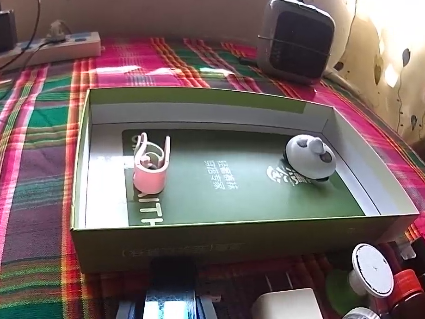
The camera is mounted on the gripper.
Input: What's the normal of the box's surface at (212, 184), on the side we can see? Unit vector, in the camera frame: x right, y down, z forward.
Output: [0.21, -0.78, -0.59]
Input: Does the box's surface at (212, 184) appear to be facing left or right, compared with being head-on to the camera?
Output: right
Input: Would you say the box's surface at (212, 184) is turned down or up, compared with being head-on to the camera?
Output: up
